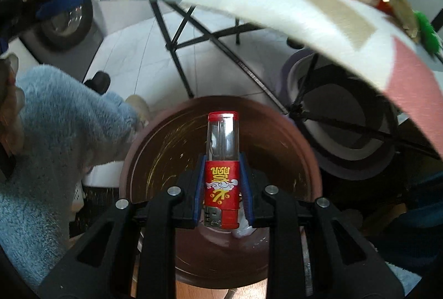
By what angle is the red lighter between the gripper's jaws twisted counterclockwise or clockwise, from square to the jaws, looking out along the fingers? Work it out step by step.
Ends: upper 223,111; lower 221,229
Axis, lower to upper (right, down, forward): (0.02, -0.98, 0.19)
Fingers: (0.00, -0.43, 0.90)
Result: clockwise by 1°
